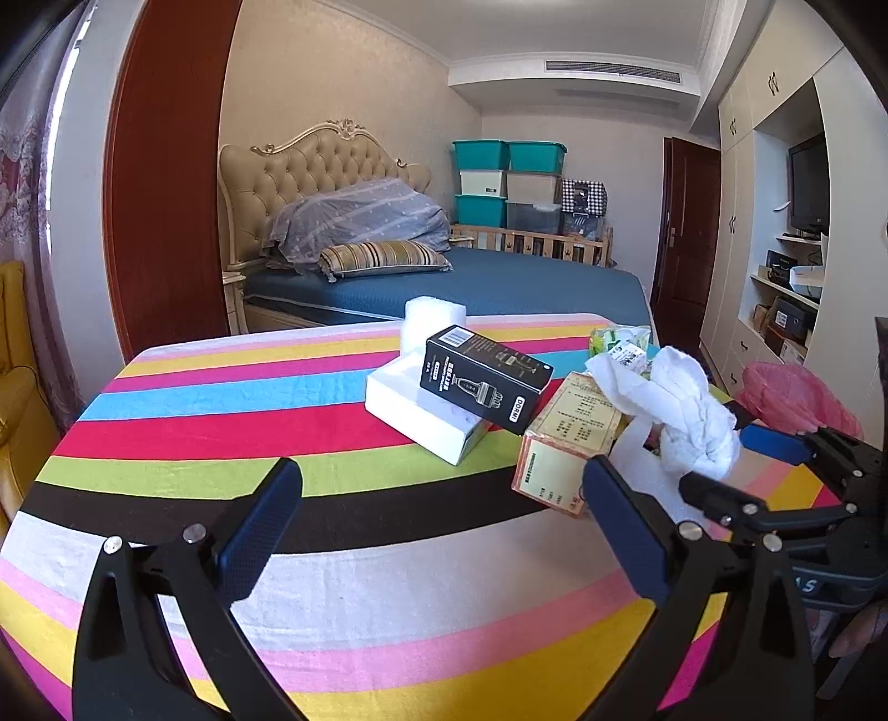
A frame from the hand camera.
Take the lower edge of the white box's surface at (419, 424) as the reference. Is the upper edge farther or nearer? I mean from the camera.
nearer
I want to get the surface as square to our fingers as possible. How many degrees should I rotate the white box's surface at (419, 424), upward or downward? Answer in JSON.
{"turn": "up", "degrees": 7}
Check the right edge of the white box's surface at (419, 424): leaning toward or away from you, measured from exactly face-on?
toward
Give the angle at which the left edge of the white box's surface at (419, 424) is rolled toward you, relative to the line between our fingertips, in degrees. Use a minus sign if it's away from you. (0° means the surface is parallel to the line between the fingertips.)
-33
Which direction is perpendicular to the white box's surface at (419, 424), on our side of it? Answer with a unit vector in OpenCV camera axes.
(-0.53, 0.30, -0.79)
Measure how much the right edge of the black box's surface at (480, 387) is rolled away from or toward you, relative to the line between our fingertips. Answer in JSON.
{"direction": "toward", "degrees": 29}
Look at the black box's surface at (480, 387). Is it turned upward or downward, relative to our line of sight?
down
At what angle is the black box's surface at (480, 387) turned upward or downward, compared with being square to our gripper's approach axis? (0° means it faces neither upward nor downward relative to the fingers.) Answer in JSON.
{"direction": "down", "degrees": 5}
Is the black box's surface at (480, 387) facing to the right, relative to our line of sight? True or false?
false
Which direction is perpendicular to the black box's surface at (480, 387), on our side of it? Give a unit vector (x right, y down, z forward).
(-0.48, 0.29, -0.83)
